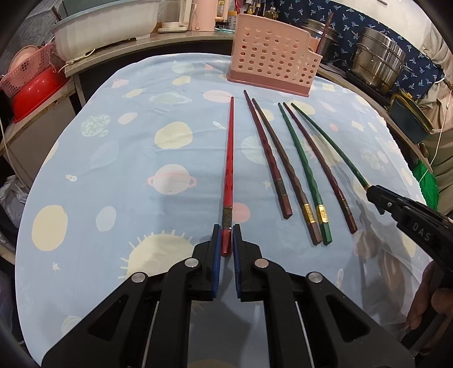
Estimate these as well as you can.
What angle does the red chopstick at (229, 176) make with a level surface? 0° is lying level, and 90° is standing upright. 1°
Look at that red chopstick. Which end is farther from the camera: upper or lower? Upper
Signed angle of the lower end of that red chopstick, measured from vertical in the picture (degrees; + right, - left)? -2
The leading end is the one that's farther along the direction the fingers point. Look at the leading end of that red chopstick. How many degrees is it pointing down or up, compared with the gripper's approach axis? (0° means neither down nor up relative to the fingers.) Up by 38°
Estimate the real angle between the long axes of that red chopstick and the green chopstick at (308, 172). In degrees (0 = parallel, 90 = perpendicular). 3°
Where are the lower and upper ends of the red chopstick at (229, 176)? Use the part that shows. (225, 256) and (232, 96)
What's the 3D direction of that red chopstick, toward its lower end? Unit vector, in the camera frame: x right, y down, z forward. x=-0.04, y=0.81, z=-0.59
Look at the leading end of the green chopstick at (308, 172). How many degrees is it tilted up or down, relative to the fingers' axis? Up by 39°
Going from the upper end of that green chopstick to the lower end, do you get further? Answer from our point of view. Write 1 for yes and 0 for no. 0
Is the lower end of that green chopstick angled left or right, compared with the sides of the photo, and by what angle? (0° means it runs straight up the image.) Right by 20°
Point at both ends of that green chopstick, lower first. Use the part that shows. (328, 244) and (278, 103)
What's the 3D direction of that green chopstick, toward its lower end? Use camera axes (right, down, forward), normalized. x=0.01, y=0.81, z=-0.58
